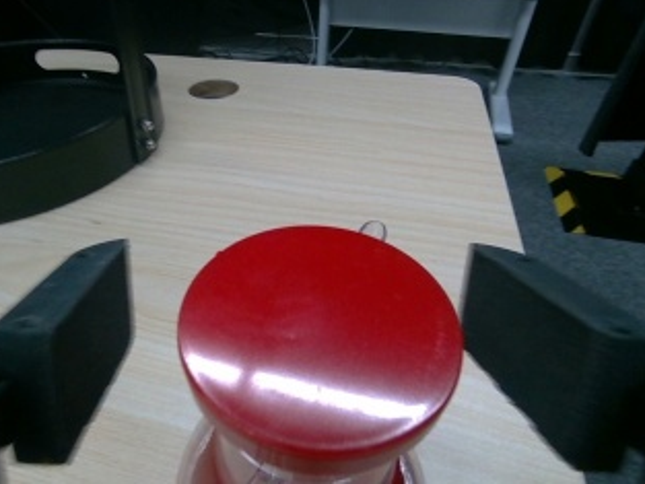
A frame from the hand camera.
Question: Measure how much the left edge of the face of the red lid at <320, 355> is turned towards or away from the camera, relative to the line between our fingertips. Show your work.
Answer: Normal (right, down, forward): [0.09, -0.73, -0.67]
Line between the fingertips: [0.99, 0.00, 0.15]
Result: 1 deg away.

